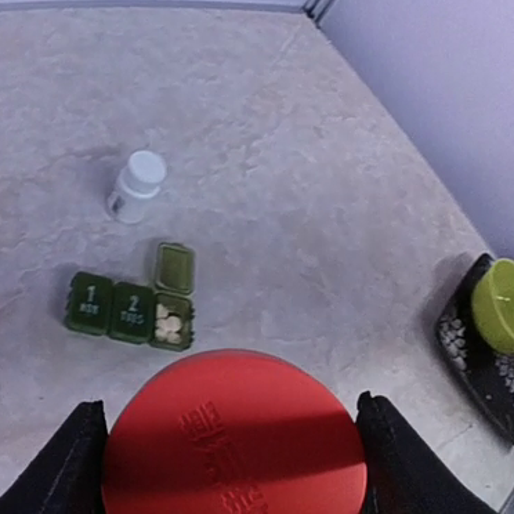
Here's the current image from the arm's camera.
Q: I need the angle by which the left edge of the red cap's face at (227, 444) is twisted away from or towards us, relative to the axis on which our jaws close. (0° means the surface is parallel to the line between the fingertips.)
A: 0°.
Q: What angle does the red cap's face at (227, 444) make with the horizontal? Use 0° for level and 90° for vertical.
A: 32°.
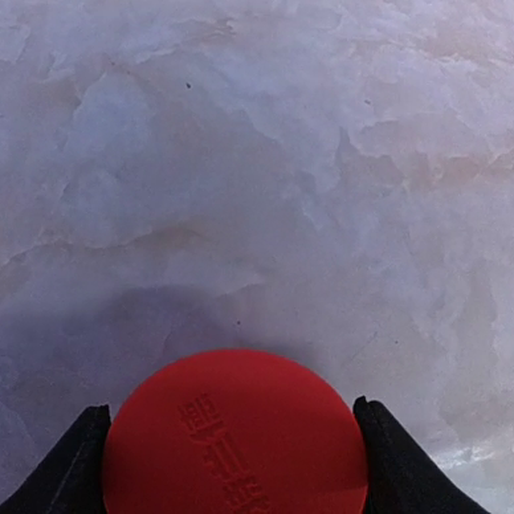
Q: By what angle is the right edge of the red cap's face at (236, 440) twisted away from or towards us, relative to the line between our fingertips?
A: Towards by 1°.
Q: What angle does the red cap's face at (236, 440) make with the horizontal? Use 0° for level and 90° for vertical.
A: 8°.
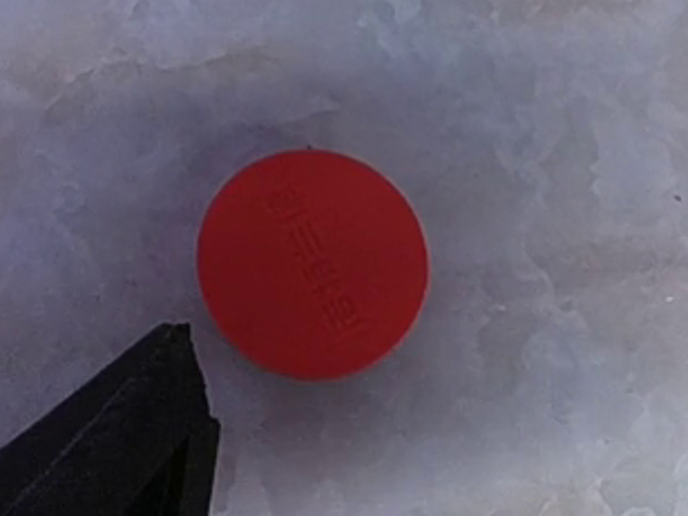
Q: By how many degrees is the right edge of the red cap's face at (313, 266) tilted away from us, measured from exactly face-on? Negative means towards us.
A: 3
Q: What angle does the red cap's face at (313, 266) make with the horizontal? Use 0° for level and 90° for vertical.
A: 1°.
